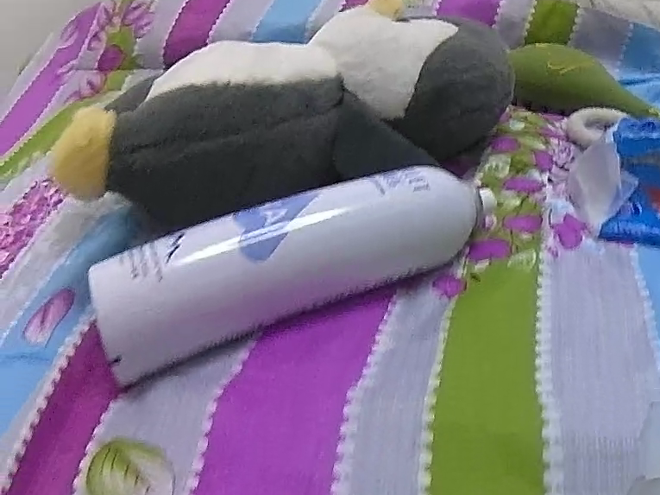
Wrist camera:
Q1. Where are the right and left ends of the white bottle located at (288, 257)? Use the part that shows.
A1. (488, 199) and (99, 334)

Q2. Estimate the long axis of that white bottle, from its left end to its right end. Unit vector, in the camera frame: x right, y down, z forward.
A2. (0.91, -0.26, 0.32)

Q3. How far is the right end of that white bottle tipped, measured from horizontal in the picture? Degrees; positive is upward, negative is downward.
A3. 19

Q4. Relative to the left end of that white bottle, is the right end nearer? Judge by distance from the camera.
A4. No

